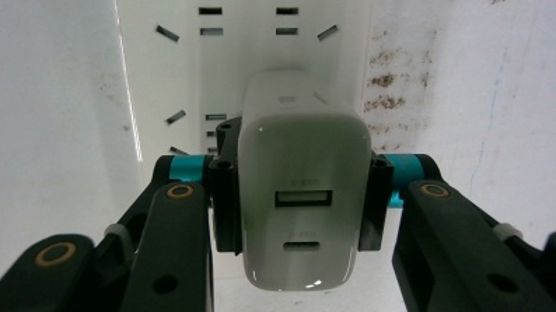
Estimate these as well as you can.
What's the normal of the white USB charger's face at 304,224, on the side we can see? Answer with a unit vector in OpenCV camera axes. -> (0.09, 0.40, -0.91)
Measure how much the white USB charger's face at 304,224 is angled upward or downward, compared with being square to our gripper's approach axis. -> Down by 3°.
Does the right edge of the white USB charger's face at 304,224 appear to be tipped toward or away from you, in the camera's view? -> Away.
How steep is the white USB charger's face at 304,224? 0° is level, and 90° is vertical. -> 4°.
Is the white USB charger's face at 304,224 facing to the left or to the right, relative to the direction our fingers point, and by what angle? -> Right by 2°.
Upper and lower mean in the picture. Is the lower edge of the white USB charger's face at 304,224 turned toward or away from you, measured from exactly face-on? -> Away.
